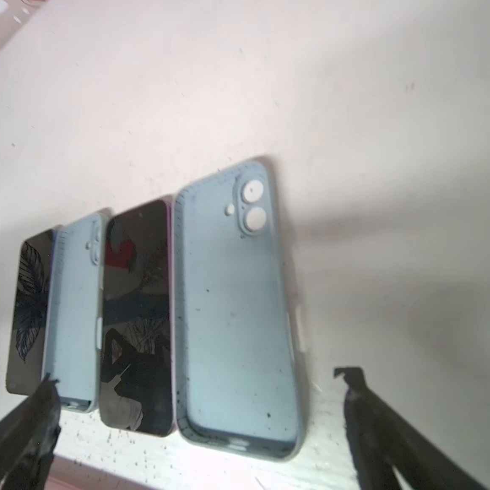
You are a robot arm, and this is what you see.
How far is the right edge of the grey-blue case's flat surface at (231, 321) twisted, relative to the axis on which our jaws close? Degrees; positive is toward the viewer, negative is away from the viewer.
34
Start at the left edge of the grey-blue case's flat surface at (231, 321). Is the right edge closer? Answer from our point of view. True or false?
True.
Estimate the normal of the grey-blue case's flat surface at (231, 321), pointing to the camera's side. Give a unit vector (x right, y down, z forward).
(-0.42, -0.20, -0.88)
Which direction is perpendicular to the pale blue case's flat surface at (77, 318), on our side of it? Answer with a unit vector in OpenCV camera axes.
(-0.42, -0.20, -0.89)
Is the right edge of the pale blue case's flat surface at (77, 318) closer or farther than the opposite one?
Closer.
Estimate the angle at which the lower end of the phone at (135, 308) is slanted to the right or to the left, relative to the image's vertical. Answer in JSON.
{"direction": "none", "degrees": 0}
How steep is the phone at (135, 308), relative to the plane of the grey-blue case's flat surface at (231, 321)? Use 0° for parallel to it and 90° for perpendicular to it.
2 deg.
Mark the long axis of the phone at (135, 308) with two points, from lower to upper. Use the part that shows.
(135, 439) and (135, 198)
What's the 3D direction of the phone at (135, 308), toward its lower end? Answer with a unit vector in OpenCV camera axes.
(0.11, 0.97, -0.24)
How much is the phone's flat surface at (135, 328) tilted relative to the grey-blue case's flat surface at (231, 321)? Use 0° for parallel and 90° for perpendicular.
2 deg.
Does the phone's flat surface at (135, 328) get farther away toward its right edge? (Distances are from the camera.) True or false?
False.
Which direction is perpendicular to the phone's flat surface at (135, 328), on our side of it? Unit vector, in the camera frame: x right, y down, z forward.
(-0.42, -0.17, -0.89)
